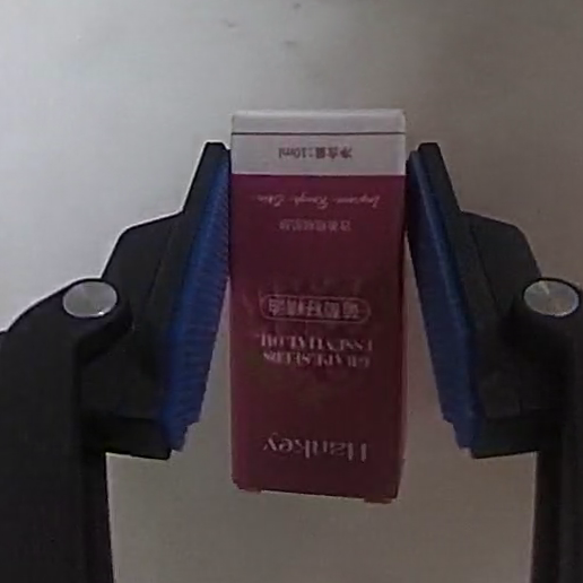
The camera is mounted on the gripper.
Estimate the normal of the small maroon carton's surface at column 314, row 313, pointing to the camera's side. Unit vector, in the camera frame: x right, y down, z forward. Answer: (-0.22, 0.13, -0.97)
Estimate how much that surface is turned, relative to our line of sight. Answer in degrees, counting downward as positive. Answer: 10
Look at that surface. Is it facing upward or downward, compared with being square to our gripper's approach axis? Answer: Upward
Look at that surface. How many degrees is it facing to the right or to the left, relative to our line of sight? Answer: To the left by 11°
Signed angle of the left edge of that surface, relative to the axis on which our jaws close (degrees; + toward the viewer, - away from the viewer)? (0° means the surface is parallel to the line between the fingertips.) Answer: -11
